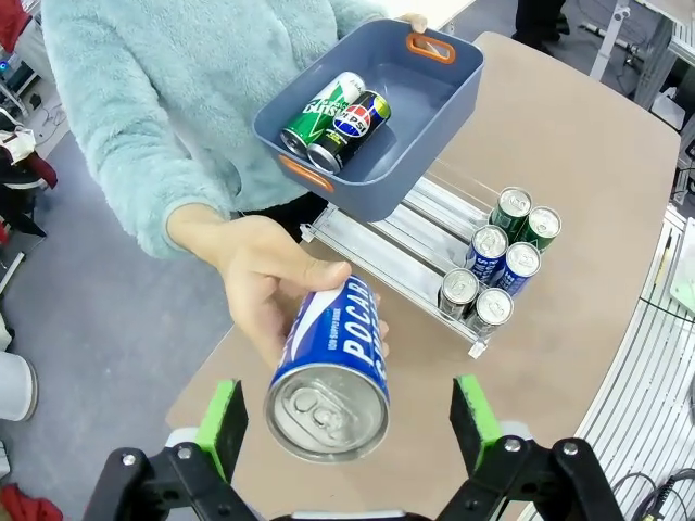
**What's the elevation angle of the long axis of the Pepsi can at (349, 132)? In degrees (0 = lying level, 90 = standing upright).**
1 degree

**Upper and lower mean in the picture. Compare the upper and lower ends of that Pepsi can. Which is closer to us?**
the lower end

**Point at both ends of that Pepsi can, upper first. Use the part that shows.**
(383, 98) and (316, 167)

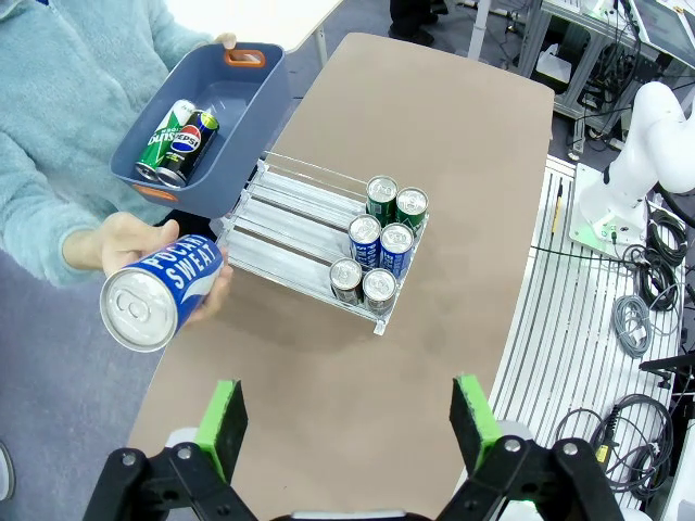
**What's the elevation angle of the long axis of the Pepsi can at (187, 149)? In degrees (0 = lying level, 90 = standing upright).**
0 degrees

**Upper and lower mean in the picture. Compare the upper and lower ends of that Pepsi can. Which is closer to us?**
the lower end

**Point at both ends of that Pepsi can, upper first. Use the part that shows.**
(210, 113) and (166, 185)

